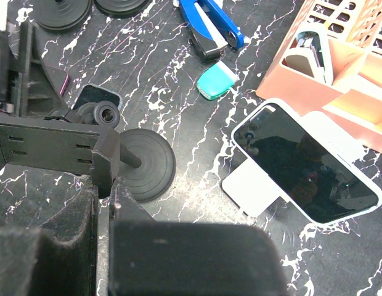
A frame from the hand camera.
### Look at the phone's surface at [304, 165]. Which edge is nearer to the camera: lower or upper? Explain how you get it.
Normal (right, down, forward): (-0.49, 0.36, -0.80)
Result: Upper

